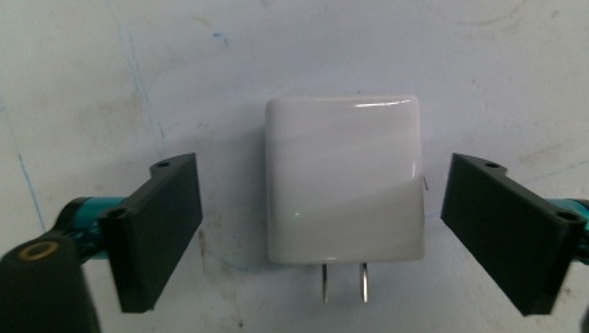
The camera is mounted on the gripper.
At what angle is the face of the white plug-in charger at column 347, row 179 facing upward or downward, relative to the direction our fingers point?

Upward by 18 degrees.

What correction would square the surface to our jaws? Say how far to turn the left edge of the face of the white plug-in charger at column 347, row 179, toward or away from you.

Turn it toward me by 2 degrees.

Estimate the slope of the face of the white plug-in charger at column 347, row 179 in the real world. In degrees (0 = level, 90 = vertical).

2 degrees.

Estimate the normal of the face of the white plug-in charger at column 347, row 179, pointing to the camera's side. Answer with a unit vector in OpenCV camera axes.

[-0.04, -0.01, -1.00]

